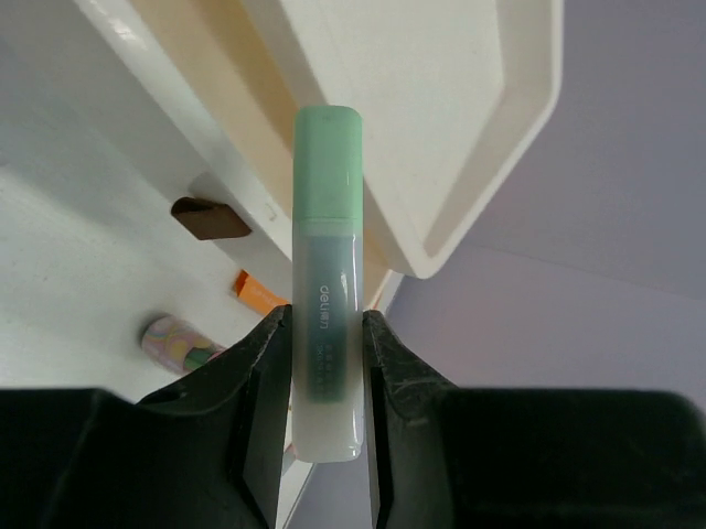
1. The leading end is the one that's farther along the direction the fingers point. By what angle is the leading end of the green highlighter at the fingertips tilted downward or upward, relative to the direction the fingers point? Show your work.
Ends: upper <327, 105>; lower <324, 462>
Axis, lower to upper (right, down, forward): x=0.01, y=-1.00, z=0.01
Fingers: x=0.00, y=-0.77, z=0.64
Result: 39 degrees up
